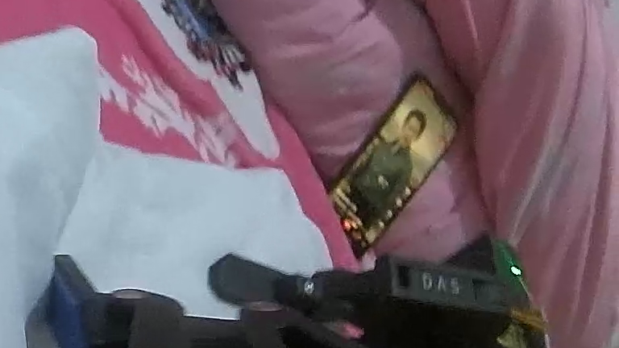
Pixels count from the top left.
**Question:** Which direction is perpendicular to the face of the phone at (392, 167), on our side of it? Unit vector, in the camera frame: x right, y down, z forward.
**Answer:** x=0.36, y=0.25, z=-0.90

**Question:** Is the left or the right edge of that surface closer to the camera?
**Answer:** left

